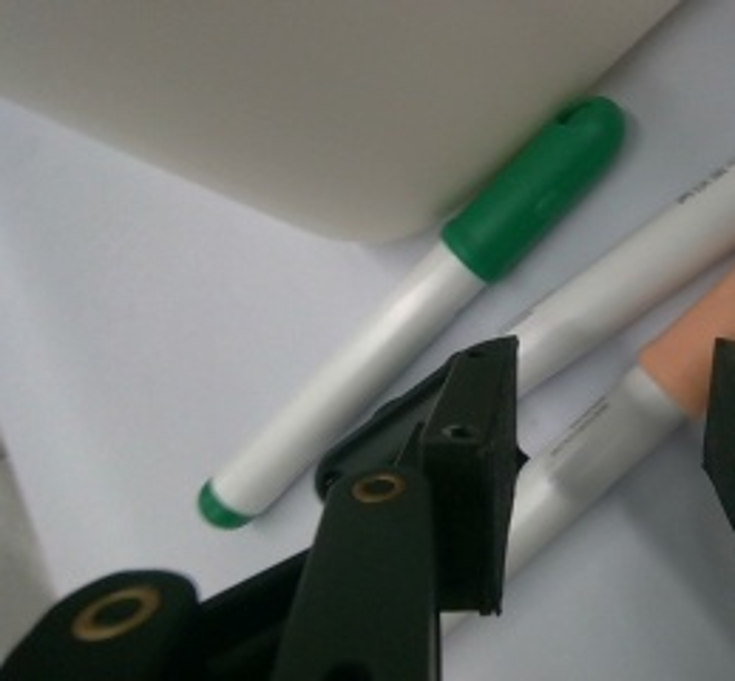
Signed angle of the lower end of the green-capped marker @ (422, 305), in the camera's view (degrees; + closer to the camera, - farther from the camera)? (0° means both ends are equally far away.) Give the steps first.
Ends: lower (212, 524); upper (615, 106)
Axis, upper to lower (right, down, forward): x=-0.64, y=0.70, z=0.33
Result: -16

